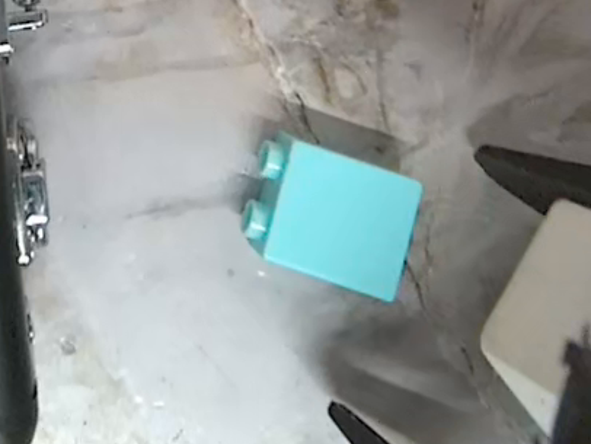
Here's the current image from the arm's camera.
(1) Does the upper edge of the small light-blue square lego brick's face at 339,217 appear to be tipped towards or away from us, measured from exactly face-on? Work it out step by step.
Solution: Normal (right, down, forward): (0.26, 0.23, -0.94)
Result: towards
